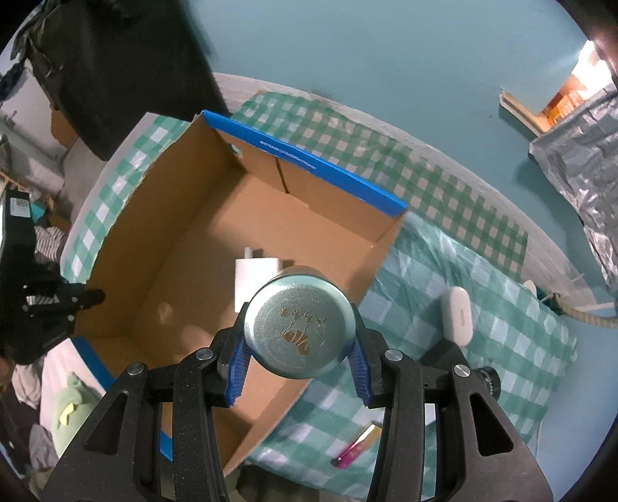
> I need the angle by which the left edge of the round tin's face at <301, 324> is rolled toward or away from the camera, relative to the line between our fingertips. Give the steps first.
Normal (right, down, forward): (-0.01, -0.18, -0.98)
Line between the fingertips: (1.00, 0.00, 0.04)
Result: 3° away.
